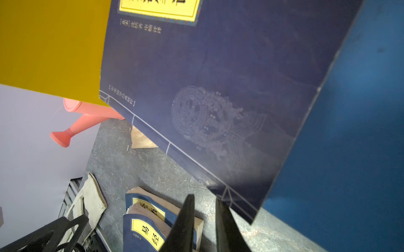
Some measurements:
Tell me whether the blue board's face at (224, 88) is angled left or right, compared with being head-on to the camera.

left

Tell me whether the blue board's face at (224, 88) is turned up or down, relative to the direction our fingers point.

up

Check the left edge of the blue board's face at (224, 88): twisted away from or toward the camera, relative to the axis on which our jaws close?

away

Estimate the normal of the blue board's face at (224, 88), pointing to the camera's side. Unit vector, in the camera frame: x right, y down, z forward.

[-0.56, 0.03, -0.83]

